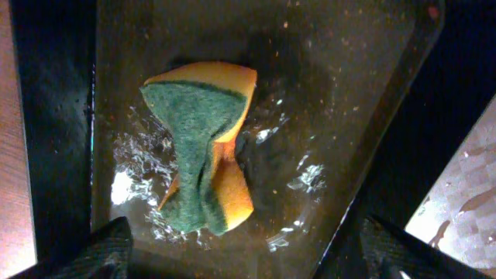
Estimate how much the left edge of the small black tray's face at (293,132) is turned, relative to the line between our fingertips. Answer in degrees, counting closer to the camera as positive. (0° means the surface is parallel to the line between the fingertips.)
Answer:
-4
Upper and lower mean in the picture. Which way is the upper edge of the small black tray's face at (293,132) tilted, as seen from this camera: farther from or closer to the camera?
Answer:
closer
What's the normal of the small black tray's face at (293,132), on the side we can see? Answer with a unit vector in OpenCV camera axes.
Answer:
[-0.07, 0.38, -0.92]
